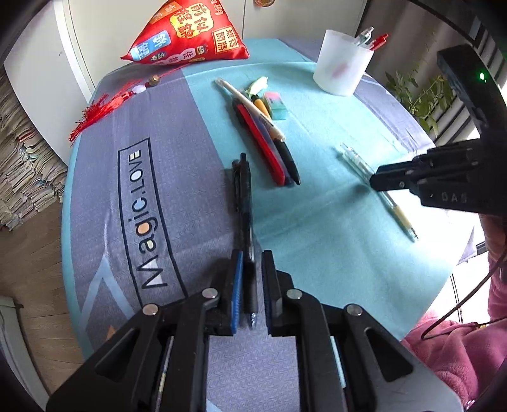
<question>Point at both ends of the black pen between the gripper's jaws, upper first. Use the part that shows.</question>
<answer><241, 153> and <254, 328></answer>
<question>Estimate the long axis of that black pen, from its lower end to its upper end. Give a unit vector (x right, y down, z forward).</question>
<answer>x=-0.08, y=-0.90, z=0.43</answer>
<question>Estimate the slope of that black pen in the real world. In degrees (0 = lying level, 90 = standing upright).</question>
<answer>1°</answer>
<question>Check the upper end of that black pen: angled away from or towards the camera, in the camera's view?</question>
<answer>Away from the camera</answer>
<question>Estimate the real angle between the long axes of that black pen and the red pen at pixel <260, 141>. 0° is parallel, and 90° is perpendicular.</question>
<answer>19°</answer>
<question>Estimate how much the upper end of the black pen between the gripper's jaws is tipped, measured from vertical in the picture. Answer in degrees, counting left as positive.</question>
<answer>4</answer>
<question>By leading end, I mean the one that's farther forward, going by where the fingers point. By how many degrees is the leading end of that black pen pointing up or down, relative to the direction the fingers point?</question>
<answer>Up by 49°</answer>
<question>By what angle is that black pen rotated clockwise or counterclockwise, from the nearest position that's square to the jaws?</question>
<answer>Counterclockwise by 6°</answer>
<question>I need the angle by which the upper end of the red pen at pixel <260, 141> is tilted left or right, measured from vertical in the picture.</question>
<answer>Left by 31°</answer>
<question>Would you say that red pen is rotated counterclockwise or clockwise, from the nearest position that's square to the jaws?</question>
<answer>Counterclockwise</answer>
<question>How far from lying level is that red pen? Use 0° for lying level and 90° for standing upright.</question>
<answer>1°</answer>
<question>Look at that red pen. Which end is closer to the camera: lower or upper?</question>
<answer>The lower end</answer>
